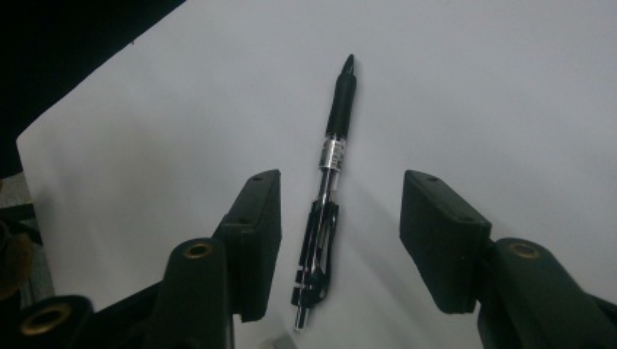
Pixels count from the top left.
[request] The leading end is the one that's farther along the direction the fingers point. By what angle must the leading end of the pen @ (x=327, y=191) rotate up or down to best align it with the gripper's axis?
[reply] Turn it down by 54°
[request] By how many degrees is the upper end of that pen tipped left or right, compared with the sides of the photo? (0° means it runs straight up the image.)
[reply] Right by 9°
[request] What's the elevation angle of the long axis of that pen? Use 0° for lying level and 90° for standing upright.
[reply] 1°
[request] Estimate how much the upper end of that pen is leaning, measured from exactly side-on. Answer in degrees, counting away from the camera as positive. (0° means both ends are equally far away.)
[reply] 19
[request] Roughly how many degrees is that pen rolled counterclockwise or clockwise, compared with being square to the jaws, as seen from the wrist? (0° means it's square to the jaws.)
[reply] Clockwise by 12°
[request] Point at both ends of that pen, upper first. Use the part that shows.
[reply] (x=349, y=55) and (x=304, y=332)
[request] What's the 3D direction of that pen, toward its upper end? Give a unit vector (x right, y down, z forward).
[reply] (0.17, -0.94, 0.31)
